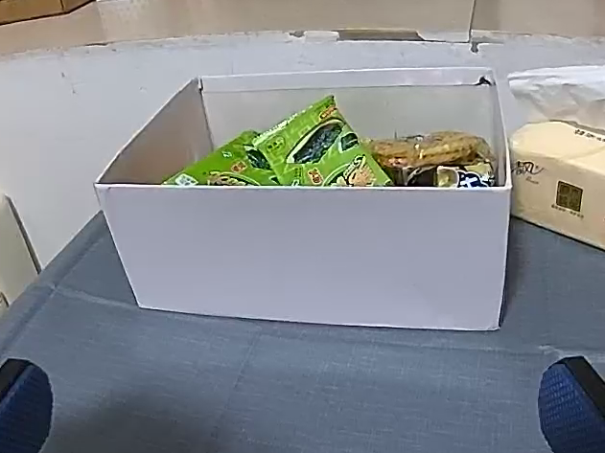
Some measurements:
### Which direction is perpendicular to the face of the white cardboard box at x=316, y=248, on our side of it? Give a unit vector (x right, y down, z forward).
x=-0.21, y=0.60, z=-0.77

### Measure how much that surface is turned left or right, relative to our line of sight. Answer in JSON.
{"direction": "left", "degrees": 14}

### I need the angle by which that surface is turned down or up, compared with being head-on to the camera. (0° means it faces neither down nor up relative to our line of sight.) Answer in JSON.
{"direction": "down", "degrees": 40}

